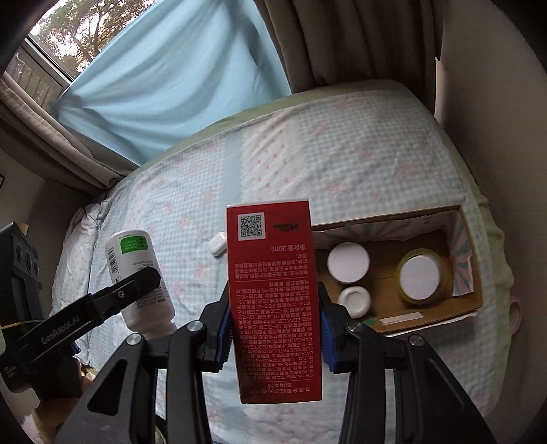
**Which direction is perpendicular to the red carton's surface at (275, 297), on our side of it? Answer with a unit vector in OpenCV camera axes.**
x=-0.07, y=-0.20, z=-0.98

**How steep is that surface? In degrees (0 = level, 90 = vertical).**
21 degrees

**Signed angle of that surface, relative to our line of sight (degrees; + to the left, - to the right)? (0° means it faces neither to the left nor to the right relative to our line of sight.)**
3

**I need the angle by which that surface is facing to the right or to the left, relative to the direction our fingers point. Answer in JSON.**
{"direction": "left", "degrees": 4}

